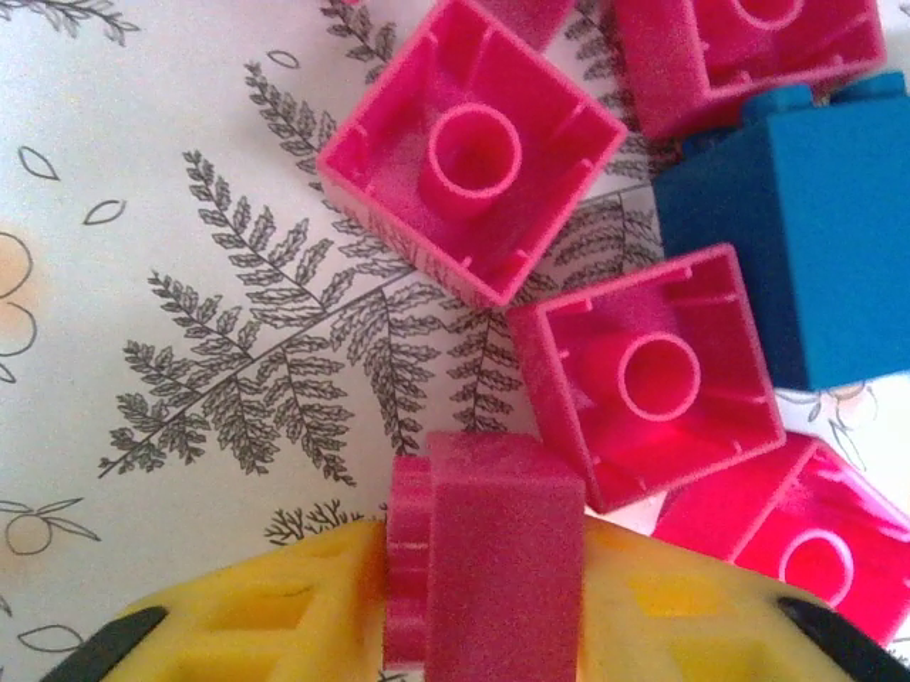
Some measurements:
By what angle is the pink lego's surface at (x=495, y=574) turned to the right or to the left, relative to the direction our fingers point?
6° to the right
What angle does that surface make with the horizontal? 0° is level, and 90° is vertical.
4°
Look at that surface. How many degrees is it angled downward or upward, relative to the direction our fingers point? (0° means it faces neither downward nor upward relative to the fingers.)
25° upward
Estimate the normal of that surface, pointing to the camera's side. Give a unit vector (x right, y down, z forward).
(0.07, 0.02, -1.00)
